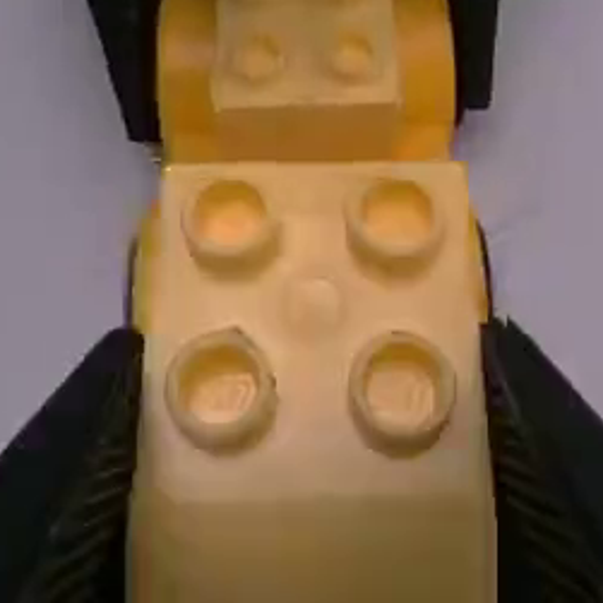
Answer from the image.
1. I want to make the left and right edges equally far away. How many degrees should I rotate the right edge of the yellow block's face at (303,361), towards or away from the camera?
Turn it away from the camera by 3 deg
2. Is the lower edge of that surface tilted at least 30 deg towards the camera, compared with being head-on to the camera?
No
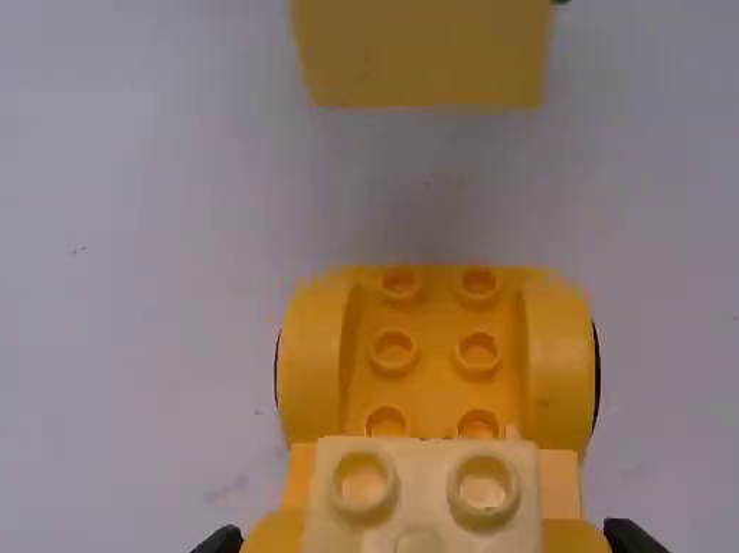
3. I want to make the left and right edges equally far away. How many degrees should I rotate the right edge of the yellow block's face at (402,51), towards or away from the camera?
Turn it away from the camera by 4 deg
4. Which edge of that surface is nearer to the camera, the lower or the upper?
The upper edge
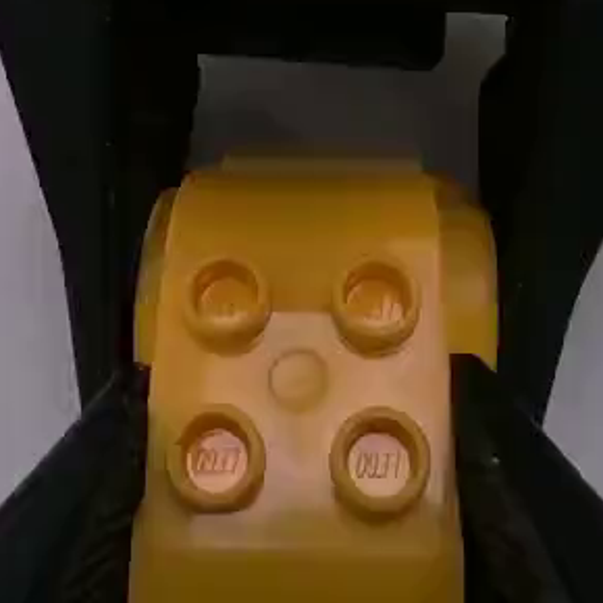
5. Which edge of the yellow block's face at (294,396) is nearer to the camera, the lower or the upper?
The lower edge
